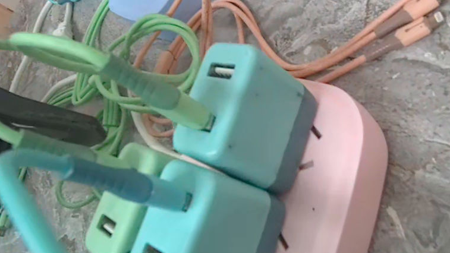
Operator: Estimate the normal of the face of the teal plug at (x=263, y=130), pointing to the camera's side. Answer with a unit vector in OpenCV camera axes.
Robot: [0.64, 0.18, -0.75]
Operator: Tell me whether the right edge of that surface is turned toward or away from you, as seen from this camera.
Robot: away
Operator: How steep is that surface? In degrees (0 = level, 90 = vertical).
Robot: 89 degrees
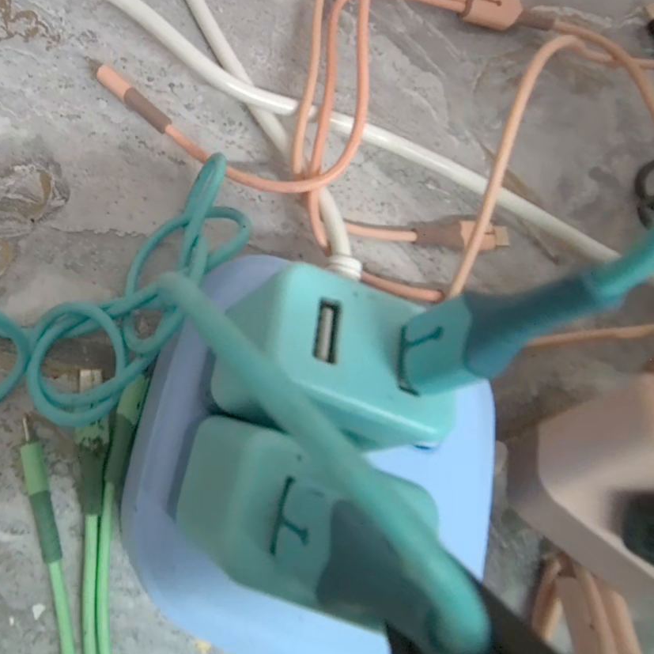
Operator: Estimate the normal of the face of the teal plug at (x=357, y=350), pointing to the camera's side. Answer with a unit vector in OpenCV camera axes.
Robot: [0.44, -0.24, -0.86]
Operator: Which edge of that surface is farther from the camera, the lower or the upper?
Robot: upper
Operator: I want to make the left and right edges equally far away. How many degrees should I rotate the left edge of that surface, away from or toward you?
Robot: turn it 30 degrees away from me
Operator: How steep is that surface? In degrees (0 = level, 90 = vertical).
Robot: 7 degrees
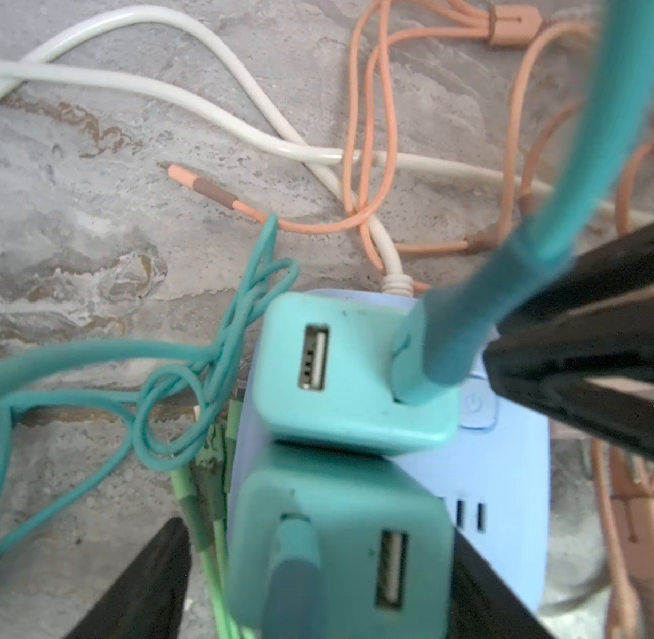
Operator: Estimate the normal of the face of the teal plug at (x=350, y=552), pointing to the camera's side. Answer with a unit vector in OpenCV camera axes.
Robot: [0.07, -0.17, -0.98]
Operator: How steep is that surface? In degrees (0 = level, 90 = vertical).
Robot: 2 degrees
